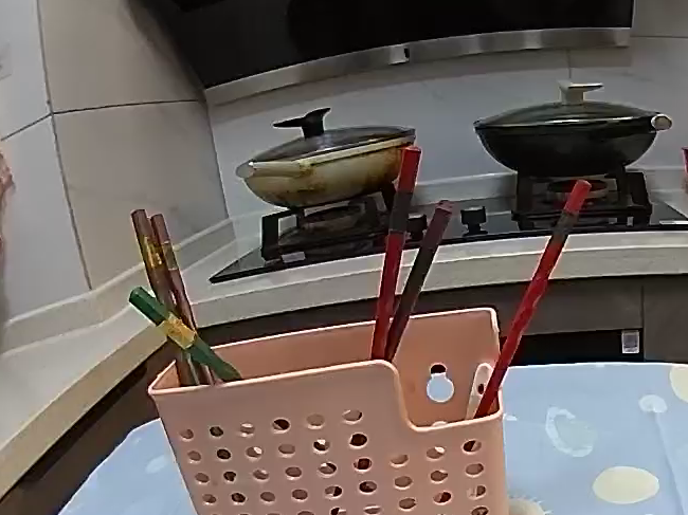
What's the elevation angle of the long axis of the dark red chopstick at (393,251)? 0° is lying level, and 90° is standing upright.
73°
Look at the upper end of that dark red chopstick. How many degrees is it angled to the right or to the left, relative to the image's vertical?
9° to the right
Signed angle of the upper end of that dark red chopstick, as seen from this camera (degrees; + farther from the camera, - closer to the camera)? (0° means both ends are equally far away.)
-16
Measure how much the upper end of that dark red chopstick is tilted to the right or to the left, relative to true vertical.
16° to the right
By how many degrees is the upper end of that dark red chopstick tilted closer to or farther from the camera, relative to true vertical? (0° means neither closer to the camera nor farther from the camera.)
4° closer to the camera
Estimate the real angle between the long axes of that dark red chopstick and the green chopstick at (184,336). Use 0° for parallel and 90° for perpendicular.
45°
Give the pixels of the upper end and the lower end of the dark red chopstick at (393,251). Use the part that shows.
(412,145) and (377,358)
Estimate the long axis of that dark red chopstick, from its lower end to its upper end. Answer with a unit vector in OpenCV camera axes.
x=0.10, y=-0.96, z=-0.28
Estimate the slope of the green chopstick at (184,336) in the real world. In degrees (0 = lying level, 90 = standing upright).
58°
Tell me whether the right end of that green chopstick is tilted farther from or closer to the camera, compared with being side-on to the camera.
Farther from the camera
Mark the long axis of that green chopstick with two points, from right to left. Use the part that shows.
(237,382) and (130,291)
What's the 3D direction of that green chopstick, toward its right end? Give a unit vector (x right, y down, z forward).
x=0.61, y=0.70, z=0.37
